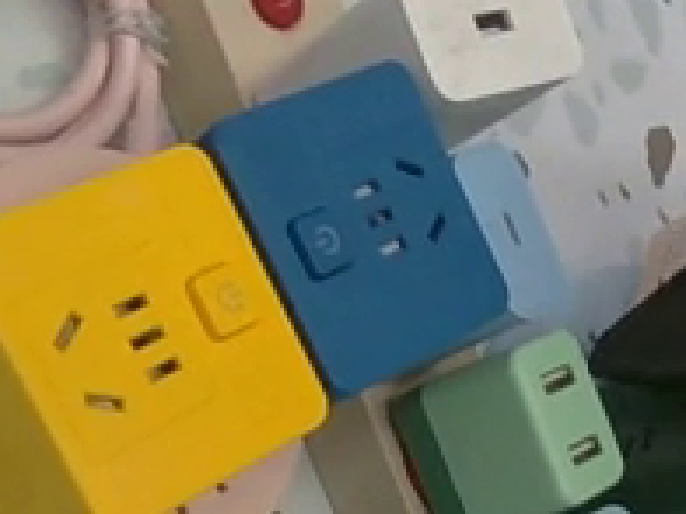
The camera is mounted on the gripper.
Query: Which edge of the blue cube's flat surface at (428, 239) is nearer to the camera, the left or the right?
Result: left
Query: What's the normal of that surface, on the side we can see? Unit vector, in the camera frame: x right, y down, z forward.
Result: x=0.60, y=-0.34, z=-0.73
